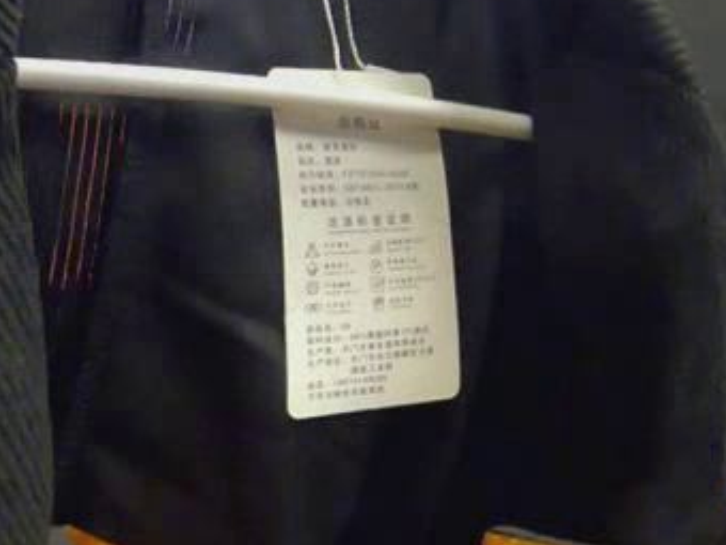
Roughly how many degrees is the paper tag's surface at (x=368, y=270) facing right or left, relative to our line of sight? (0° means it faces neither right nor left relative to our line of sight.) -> 32° right.
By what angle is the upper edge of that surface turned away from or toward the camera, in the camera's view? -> 2° away.
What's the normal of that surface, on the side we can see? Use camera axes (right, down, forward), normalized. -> (0.52, -0.03, -0.85)
